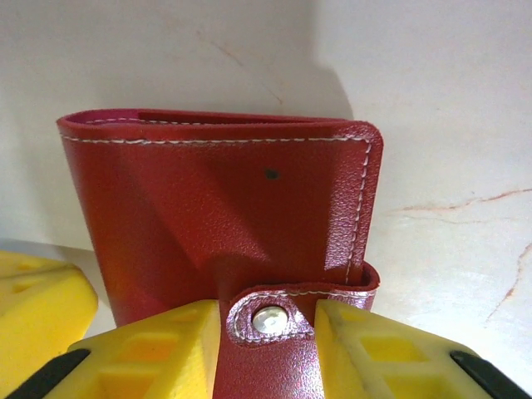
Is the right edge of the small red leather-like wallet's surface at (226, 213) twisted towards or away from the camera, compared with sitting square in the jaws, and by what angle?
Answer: 1° away from the camera
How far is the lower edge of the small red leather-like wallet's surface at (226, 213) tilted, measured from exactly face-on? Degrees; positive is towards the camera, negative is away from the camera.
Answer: -28
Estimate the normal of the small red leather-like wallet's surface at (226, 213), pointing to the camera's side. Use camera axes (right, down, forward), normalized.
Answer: x=0.02, y=0.44, z=-0.90
